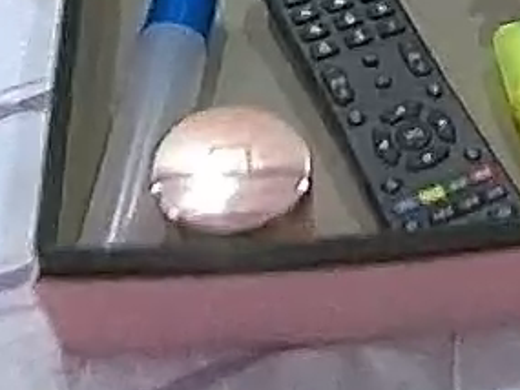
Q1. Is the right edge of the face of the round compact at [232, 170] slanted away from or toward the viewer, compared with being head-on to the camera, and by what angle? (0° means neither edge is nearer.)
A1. toward by 4°

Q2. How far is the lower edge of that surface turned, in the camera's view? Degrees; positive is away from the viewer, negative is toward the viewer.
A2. -34

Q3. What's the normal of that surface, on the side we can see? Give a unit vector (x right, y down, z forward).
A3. (-0.04, -0.54, -0.84)

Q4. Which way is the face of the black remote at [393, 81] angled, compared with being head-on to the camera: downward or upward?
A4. up

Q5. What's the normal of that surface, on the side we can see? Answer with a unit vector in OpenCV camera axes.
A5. (-0.04, -0.51, -0.86)

